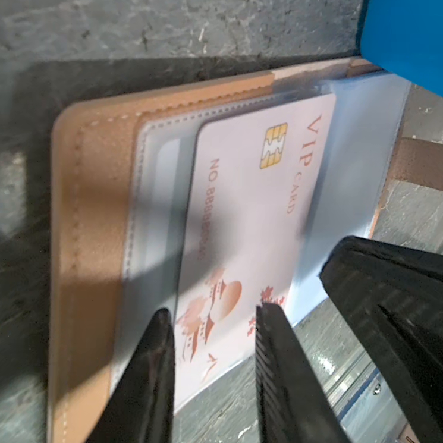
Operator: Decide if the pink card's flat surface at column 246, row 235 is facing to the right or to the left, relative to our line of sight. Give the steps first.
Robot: Normal (right, down, forward): x=0.65, y=0.51, z=-0.56
Result: Right.
